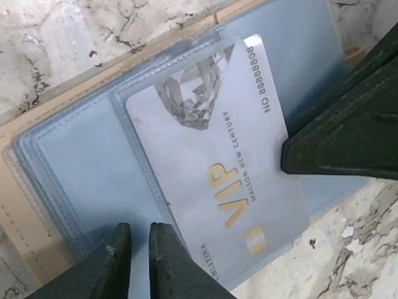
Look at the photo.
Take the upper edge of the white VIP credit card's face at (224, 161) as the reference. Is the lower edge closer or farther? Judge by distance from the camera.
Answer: farther
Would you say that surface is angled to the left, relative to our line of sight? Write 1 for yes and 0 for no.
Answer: 0
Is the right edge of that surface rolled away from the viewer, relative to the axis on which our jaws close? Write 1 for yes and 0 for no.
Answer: 1
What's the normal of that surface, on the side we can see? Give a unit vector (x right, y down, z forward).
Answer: x=0.51, y=0.20, z=-0.84
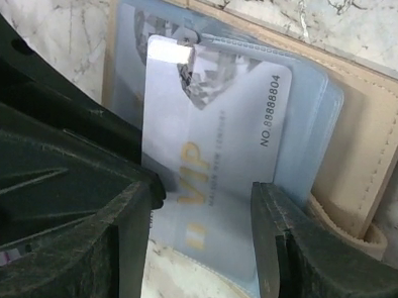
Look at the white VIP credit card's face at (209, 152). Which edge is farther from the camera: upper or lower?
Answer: lower
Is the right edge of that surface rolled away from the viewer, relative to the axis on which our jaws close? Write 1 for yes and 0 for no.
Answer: 0
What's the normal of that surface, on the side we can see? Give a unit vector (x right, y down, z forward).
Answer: x=-0.56, y=0.31, z=-0.77
